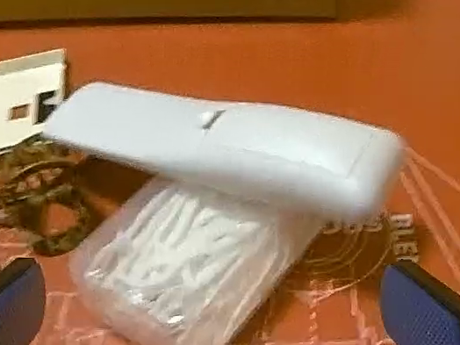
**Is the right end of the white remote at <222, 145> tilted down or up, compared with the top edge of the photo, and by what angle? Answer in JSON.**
{"direction": "down", "degrees": 11}

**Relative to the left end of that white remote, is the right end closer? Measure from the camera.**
Yes.

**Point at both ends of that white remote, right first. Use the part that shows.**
<398, 179> and <46, 110>

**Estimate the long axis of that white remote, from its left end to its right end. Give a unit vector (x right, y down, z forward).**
x=0.83, y=0.18, z=-0.53

